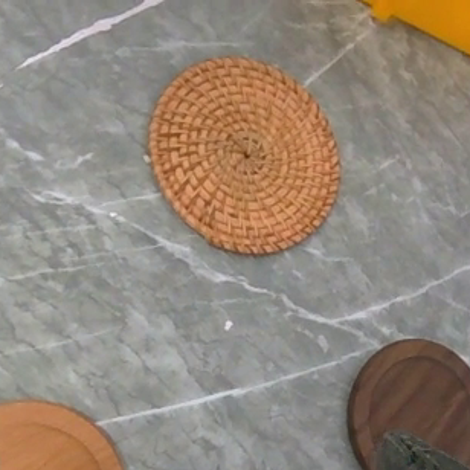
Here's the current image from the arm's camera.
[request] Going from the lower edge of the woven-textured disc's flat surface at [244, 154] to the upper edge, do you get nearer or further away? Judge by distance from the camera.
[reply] further away
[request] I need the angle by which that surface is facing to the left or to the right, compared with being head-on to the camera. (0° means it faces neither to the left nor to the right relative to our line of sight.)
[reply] 24° right
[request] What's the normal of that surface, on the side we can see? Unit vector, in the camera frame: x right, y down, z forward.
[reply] x=0.36, y=-0.29, z=-0.89
